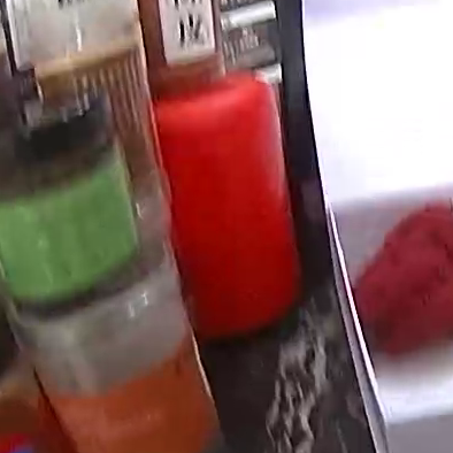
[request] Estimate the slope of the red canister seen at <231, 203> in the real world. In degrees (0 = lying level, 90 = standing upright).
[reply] 87 degrees
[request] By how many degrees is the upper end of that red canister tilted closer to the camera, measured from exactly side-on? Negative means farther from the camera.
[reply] 19
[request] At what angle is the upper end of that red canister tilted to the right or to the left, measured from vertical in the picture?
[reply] to the left by 10 degrees
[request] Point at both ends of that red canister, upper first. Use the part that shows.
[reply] <213, 76> and <256, 330>
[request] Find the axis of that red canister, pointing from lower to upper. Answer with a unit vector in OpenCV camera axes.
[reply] x=-0.19, y=-0.92, z=-0.34
